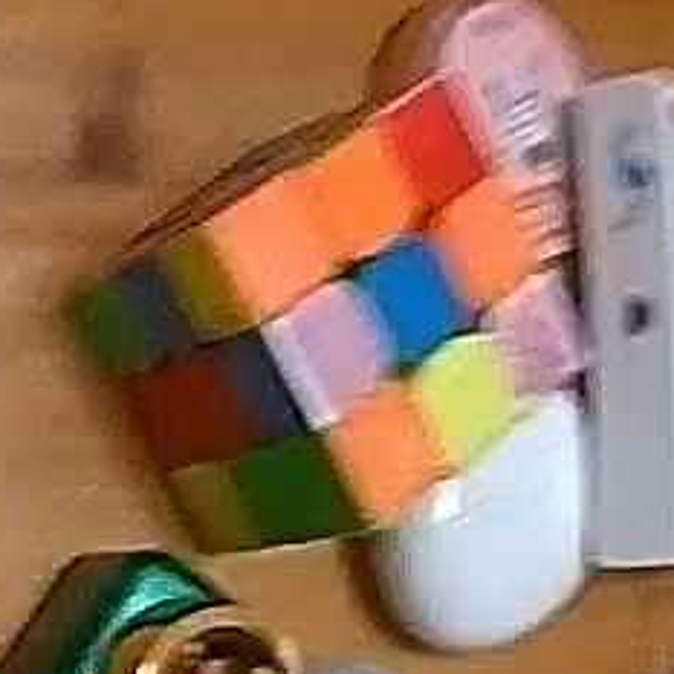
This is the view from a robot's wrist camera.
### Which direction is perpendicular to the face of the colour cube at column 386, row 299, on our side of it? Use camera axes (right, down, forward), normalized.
x=0.55, y=-0.13, z=-0.83

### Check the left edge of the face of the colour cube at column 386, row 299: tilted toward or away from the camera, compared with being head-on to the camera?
Toward

